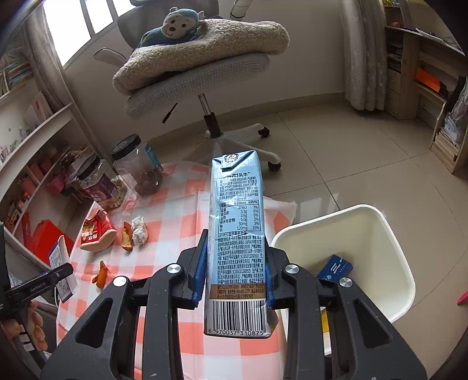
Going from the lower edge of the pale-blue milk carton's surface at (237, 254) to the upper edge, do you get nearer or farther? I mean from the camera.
farther

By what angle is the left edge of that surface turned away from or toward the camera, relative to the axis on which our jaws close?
8 degrees away

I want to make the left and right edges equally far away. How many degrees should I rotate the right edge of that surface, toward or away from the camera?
turn it 7 degrees away from the camera

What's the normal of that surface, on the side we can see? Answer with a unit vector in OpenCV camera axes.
[-0.14, -0.57, -0.81]

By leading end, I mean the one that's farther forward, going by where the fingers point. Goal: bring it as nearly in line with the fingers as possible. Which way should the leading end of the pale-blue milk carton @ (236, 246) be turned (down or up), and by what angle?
turn it 40 degrees down

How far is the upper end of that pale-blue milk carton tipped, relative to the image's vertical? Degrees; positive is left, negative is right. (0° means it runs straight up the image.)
-1

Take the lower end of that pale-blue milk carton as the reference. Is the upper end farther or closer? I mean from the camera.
farther

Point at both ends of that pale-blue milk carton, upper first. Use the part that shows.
(236, 150) and (234, 339)

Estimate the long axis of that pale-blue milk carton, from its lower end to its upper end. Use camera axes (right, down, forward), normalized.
[0.02, -0.82, 0.57]

